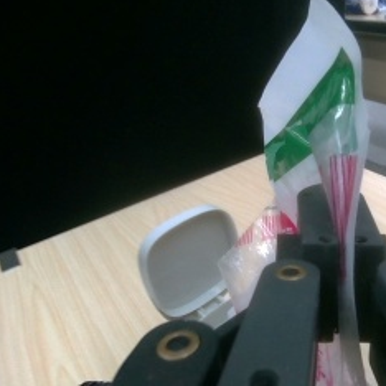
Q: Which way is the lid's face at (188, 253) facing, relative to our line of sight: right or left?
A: Right
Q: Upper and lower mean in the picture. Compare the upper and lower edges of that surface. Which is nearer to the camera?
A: The upper edge
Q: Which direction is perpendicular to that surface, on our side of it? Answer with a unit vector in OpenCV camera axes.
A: x=0.56, y=0.37, z=-0.74
